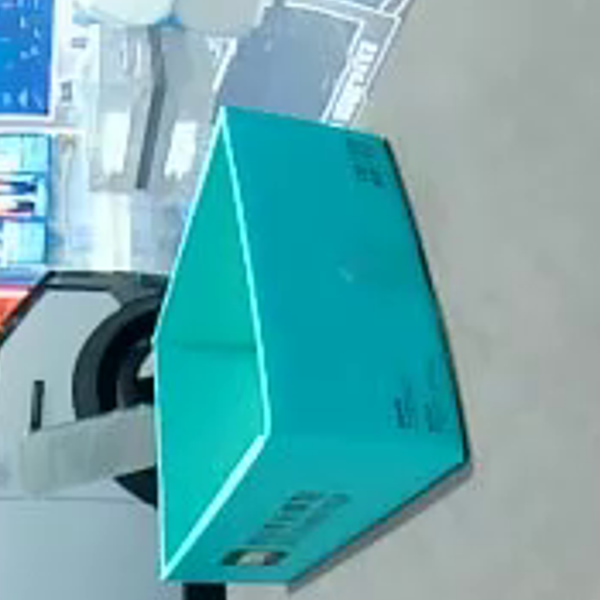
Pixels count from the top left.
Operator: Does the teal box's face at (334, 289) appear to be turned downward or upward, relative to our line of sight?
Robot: Upward.
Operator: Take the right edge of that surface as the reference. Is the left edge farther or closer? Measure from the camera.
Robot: Closer.
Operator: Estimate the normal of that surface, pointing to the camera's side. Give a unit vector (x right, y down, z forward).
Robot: x=0.36, y=-0.57, z=-0.74
